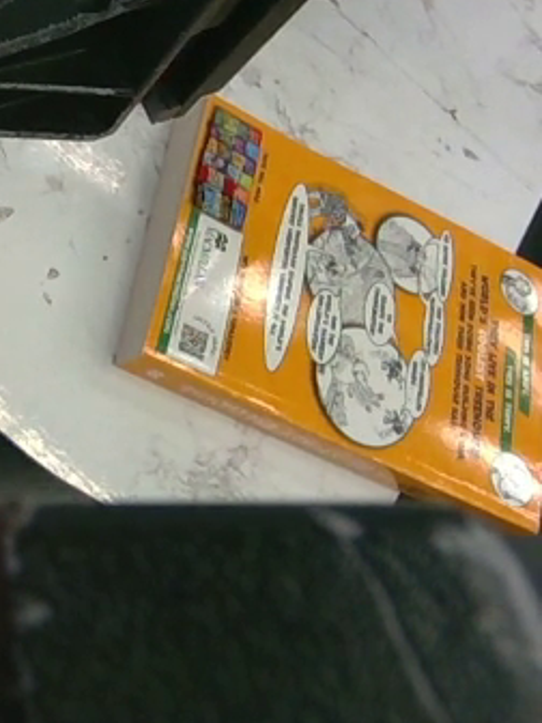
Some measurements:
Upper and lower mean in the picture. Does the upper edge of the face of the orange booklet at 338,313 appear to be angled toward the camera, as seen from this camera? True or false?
false
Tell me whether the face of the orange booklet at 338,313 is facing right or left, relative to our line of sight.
right
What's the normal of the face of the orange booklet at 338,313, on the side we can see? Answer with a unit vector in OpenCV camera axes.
[0.63, -0.18, -0.76]
